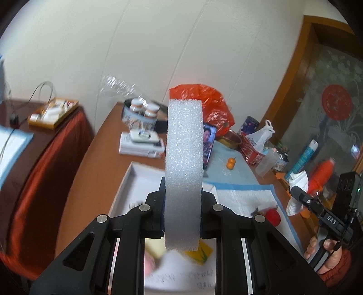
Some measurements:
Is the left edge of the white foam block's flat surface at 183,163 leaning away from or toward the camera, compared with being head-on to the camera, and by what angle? 2 deg toward the camera
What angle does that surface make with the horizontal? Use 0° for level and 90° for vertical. 51 deg
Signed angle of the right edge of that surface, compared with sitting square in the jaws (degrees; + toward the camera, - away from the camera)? 1
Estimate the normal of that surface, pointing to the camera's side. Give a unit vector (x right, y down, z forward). (0.01, -0.17, -0.99)
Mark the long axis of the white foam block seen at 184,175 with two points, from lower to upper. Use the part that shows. 181,250 and 186,99
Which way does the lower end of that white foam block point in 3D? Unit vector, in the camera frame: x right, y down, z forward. (-0.03, 0.99, -0.16)
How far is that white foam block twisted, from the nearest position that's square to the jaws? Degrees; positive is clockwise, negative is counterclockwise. 2
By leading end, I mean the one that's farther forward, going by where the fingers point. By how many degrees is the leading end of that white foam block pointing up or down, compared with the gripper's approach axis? 66 deg up
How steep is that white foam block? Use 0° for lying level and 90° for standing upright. 44 deg
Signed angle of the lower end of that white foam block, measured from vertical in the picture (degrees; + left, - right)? 2
